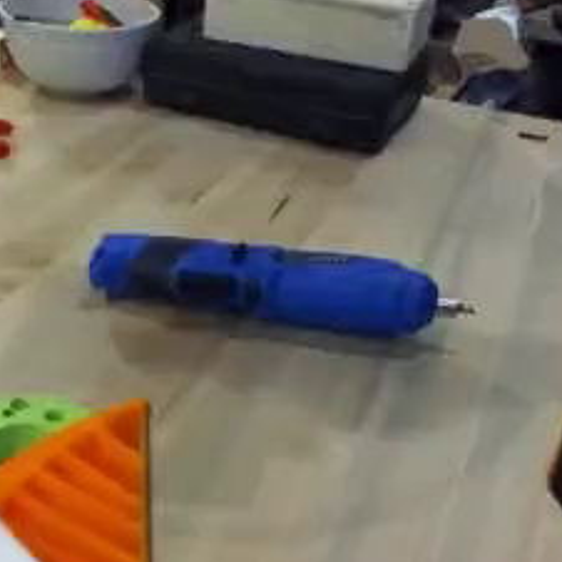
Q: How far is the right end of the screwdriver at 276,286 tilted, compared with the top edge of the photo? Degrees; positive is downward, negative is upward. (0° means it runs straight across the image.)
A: 7
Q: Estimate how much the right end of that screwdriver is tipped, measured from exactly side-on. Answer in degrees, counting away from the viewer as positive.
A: -4
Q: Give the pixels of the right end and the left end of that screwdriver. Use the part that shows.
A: 473,311 and 90,262
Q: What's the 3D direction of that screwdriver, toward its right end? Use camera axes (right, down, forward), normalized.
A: x=0.99, y=0.13, z=-0.07
